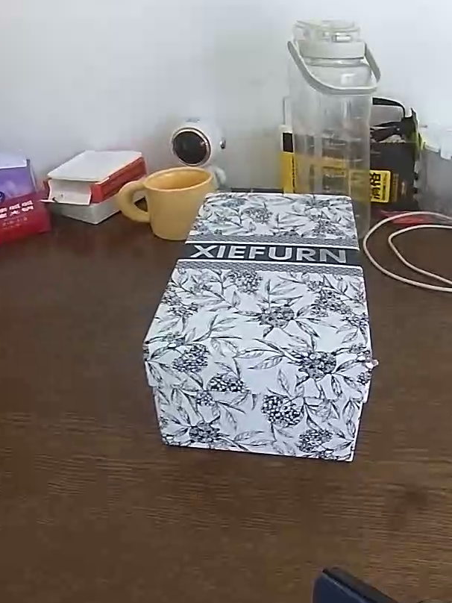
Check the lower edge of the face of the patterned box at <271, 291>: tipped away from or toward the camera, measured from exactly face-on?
Toward.
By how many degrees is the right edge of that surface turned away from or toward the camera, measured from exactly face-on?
Toward by 1°.
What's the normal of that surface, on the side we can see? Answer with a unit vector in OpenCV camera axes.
[-0.06, -0.84, -0.54]
